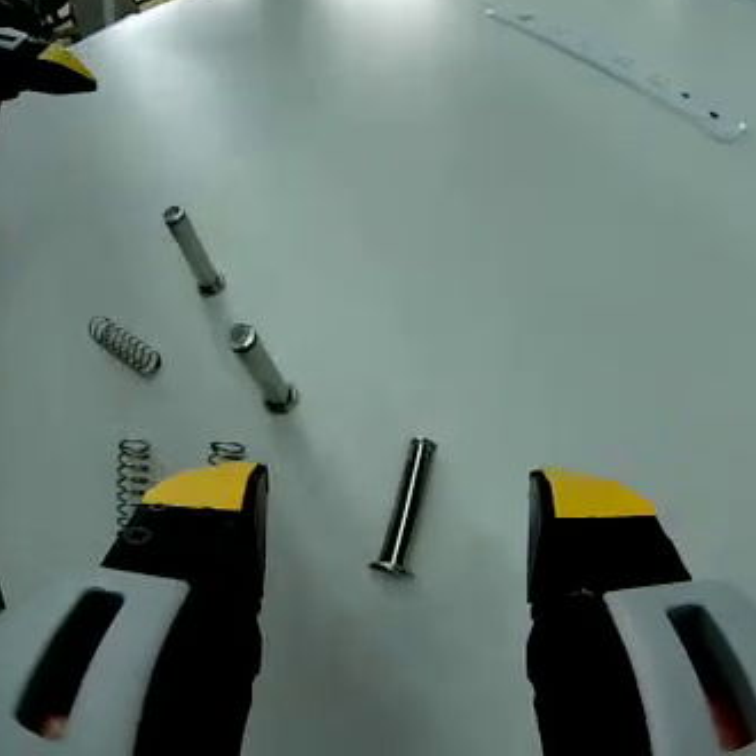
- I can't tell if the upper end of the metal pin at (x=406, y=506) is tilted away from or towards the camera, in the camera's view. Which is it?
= Away
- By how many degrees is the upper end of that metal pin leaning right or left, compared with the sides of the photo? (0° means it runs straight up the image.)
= Right by 15°
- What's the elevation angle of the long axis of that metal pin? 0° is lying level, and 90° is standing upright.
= 1°
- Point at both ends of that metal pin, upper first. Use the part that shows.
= (x=424, y=438) and (x=387, y=574)
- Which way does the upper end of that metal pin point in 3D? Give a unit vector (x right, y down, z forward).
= [0.27, -0.88, 0.38]
